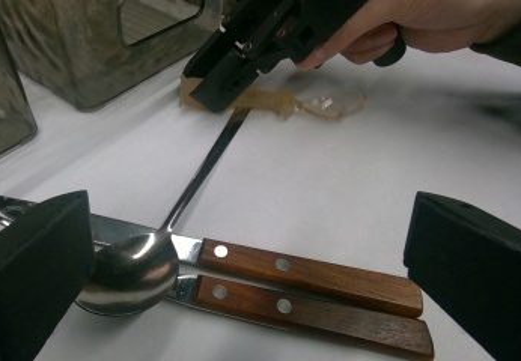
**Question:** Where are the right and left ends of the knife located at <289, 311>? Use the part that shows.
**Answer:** <432, 345> and <171, 283>

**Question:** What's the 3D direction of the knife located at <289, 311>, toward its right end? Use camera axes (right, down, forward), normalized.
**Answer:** (0.97, 0.22, 0.08)

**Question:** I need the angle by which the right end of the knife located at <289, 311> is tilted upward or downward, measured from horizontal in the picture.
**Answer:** down by 13°

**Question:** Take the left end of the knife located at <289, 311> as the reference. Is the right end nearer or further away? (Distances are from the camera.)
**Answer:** further away

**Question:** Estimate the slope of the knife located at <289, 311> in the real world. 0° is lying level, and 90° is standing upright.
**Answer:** 1°

